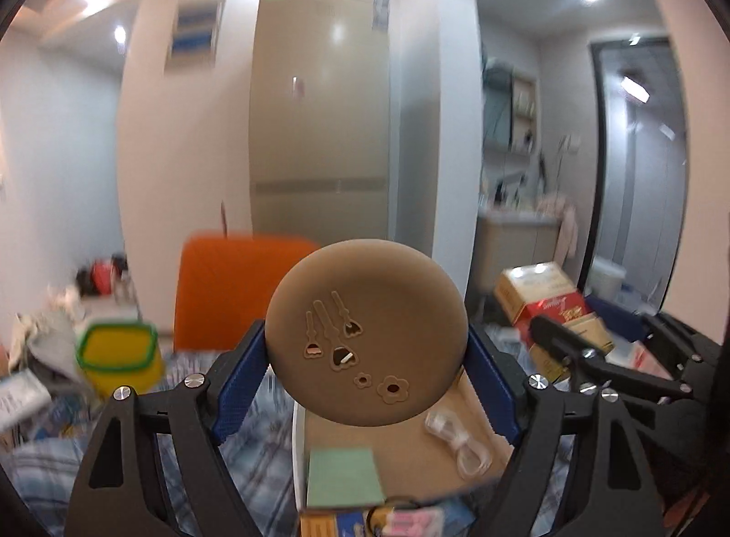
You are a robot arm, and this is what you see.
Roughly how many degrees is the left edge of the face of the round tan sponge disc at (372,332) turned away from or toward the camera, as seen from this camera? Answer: 0°
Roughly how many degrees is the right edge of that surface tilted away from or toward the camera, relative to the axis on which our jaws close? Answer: 3° toward the camera
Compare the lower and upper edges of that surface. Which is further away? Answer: The lower edge
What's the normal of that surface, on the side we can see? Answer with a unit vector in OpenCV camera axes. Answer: [-0.03, 0.07, -1.00]
